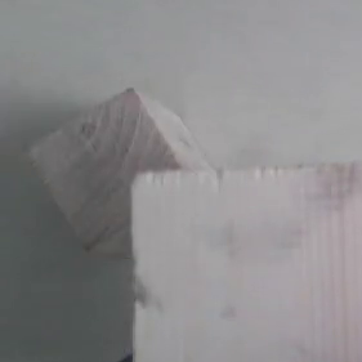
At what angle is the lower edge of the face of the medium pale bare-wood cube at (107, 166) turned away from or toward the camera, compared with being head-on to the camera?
Toward the camera by 11°
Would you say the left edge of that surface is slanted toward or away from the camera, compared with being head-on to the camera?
Away from the camera
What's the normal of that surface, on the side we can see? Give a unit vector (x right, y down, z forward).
x=-0.34, y=-0.15, z=-0.93
